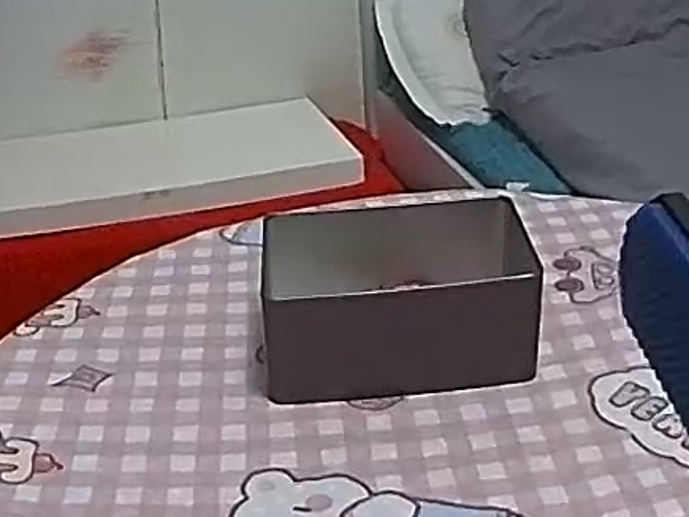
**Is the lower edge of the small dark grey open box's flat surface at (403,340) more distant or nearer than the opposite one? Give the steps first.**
Normal (right, down, forward): (0.06, 0.49, -0.87)
Result: More distant

